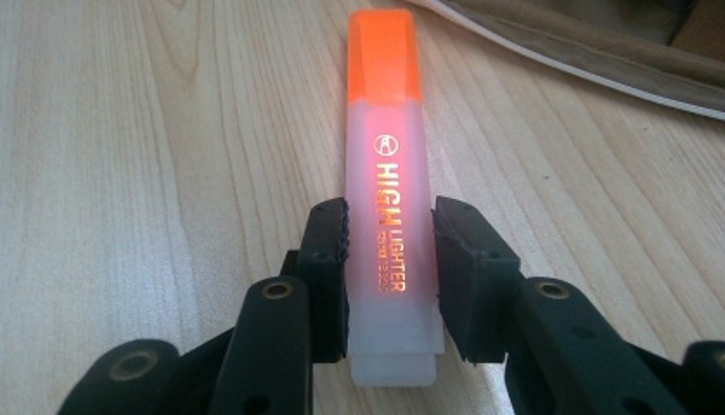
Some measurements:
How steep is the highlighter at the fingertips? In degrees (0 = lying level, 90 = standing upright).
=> 0°
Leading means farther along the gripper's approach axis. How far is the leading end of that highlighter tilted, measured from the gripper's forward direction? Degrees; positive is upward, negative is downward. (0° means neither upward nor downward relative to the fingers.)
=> 51
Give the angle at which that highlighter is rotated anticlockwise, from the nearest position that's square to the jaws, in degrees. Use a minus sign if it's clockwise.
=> 0
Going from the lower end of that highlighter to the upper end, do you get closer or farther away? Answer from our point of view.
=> Farther away
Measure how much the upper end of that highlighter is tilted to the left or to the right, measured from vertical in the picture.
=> 2° left
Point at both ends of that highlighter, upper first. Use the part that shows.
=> 384,9 and 396,386
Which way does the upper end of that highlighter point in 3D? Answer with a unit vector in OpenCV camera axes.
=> x=0.00, y=-0.93, z=0.36
